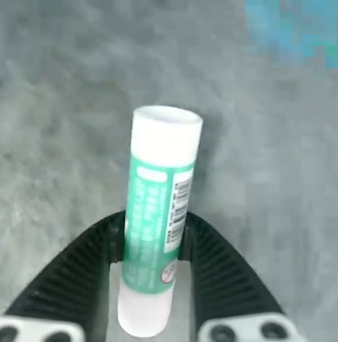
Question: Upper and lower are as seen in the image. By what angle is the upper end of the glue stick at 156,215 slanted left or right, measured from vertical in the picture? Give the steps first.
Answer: Ends: upper 169,106; lower 142,337
Result: right by 6 degrees

